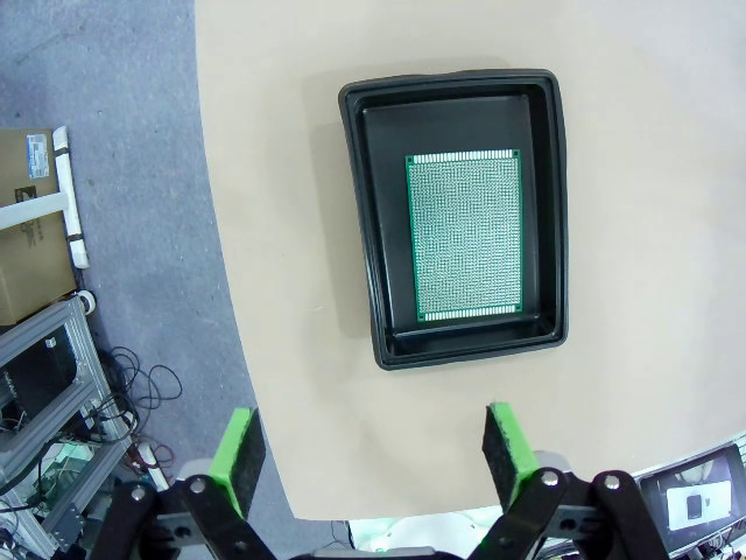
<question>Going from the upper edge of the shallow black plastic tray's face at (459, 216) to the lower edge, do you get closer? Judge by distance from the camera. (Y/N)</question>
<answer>N</answer>
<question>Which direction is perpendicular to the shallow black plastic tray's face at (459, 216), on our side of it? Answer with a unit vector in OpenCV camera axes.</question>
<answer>(-0.02, 0.31, -0.95)</answer>
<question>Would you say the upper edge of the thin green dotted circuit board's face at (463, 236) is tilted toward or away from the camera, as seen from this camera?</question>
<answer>toward</answer>
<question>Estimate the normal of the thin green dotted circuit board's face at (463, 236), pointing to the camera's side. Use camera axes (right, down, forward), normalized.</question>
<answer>(-0.03, 0.31, -0.95)</answer>
